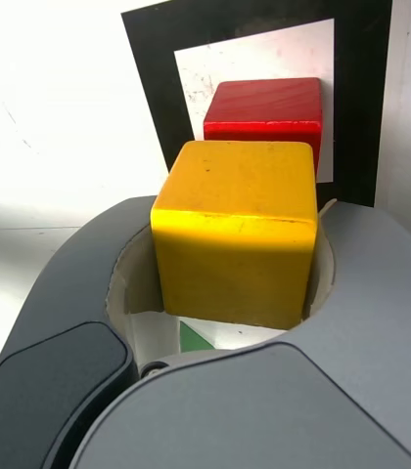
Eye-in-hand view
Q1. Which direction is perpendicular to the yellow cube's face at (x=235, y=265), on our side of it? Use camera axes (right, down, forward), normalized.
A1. x=-0.20, y=0.59, z=-0.78

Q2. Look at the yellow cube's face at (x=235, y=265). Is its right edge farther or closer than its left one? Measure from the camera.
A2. Closer.

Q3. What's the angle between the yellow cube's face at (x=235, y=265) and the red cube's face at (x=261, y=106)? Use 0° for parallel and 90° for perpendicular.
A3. 86°.

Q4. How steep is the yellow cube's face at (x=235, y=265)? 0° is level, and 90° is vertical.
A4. 5°.

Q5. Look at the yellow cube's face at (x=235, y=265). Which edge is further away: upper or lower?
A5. Lower.

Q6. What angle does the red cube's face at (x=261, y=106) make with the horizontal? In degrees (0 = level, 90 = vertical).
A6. 89°.

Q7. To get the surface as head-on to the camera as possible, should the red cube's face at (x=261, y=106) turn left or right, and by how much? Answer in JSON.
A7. {"turn": "right", "degrees": 3}

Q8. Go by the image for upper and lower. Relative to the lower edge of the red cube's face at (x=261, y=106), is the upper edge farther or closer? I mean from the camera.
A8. Farther.

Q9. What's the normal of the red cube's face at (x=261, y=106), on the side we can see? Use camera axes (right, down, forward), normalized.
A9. x=-0.08, y=-0.76, z=-0.64

